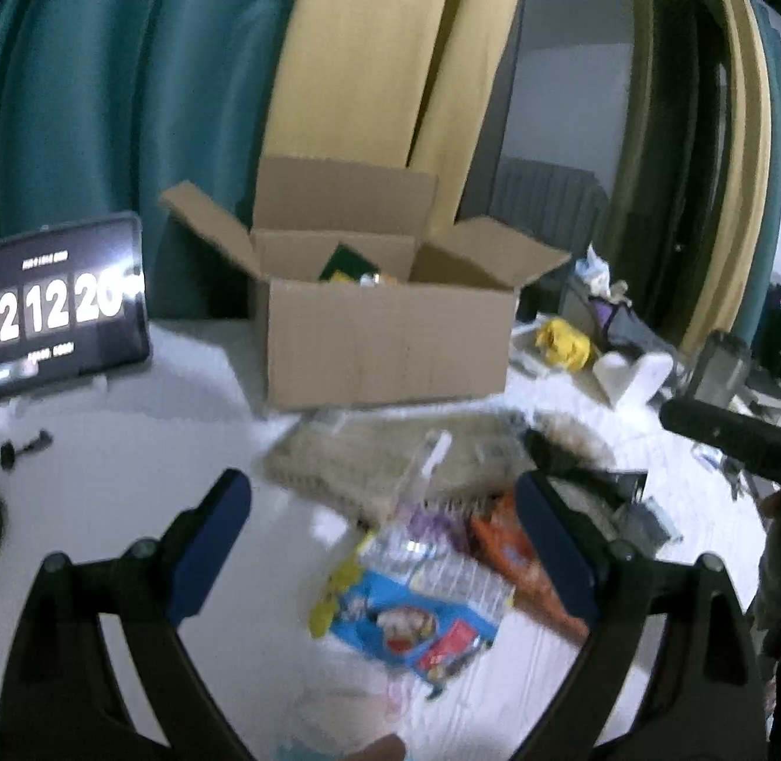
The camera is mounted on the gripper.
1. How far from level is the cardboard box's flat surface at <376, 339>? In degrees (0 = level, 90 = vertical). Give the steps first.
Normal (right, down, forward): x=0.44, y=0.25, z=-0.86
Up: x=0.18, y=-0.82, z=-0.54
Result: 70°
